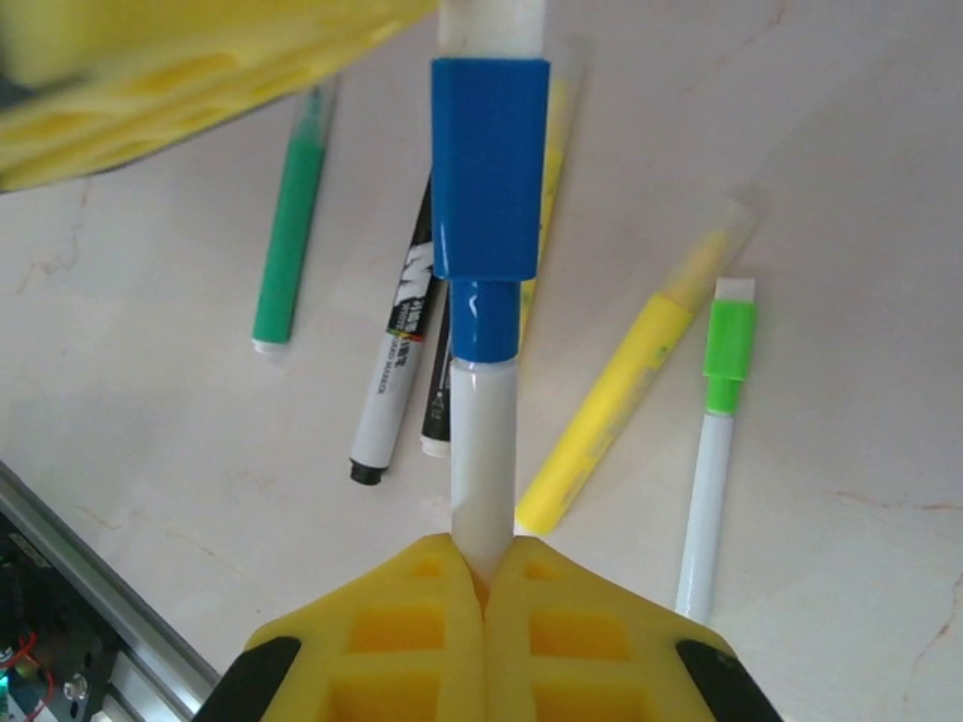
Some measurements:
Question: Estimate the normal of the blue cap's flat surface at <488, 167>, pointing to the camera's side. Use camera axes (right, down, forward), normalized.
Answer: x=0.01, y=0.36, z=-0.93

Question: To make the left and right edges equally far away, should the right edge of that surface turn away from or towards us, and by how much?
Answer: Turn it towards us by 1°

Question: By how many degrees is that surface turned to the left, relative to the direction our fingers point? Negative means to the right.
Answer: -1

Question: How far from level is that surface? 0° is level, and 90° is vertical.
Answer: 35°

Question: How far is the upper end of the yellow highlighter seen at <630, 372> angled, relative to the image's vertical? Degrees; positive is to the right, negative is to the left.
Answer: 34

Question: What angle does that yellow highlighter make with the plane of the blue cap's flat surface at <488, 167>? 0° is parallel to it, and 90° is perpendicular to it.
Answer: 7°

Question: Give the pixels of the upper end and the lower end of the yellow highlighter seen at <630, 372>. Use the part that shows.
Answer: <742, 204> and <525, 528>

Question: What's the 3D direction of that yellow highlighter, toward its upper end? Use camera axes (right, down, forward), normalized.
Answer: x=0.51, y=-0.84, z=-0.19

